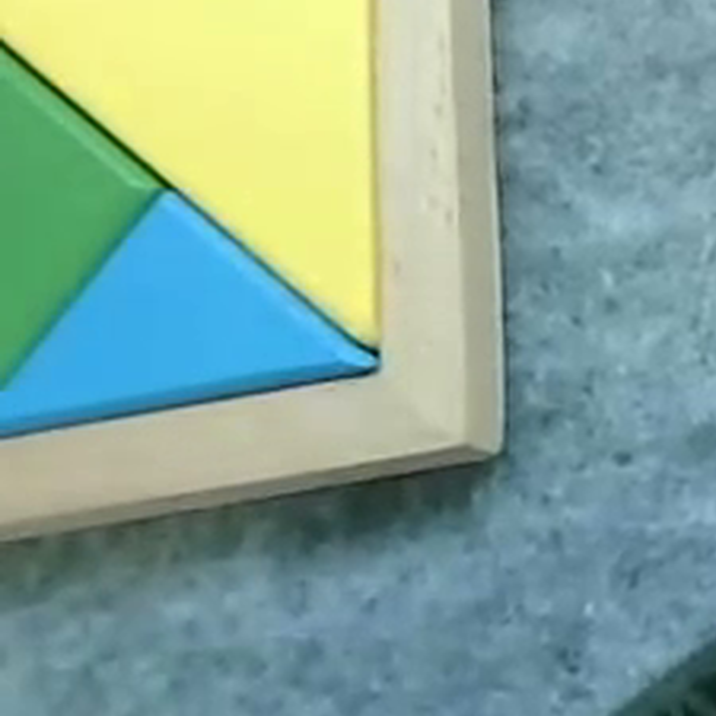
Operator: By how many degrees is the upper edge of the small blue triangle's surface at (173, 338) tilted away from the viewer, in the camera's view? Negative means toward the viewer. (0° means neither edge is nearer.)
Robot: 14
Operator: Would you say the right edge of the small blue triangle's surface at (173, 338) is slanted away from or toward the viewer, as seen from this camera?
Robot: toward the viewer
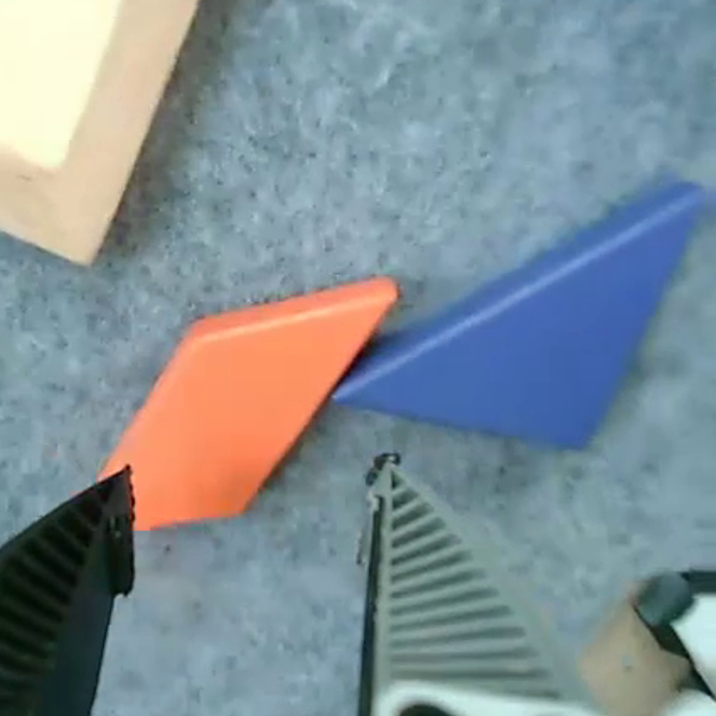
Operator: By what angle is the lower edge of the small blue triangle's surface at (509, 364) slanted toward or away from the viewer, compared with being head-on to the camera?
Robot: away from the viewer by 25°
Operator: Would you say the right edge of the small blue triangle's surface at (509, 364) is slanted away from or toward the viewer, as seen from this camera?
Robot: away from the viewer
